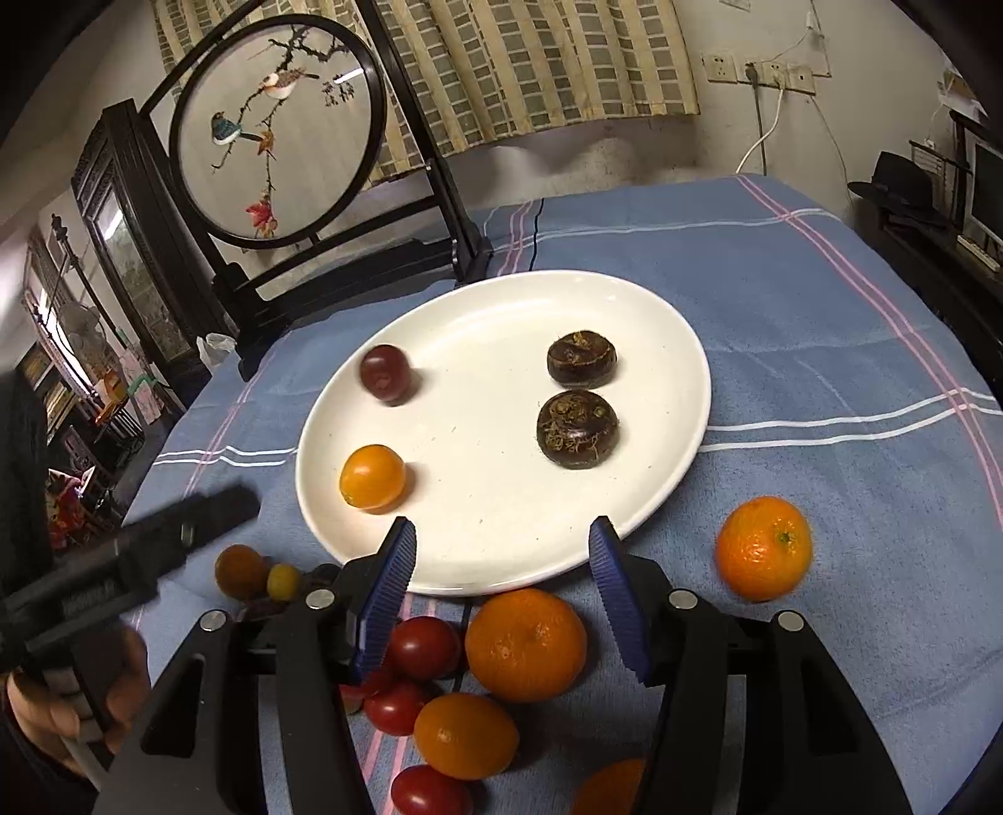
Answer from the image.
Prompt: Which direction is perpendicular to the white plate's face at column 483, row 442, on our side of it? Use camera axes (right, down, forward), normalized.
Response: x=-0.31, y=-0.68, z=-0.67

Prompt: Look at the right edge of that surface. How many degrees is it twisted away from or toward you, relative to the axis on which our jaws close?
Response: 18° toward me

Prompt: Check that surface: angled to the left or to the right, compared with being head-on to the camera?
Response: to the left

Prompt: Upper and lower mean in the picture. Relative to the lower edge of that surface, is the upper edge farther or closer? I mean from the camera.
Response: farther

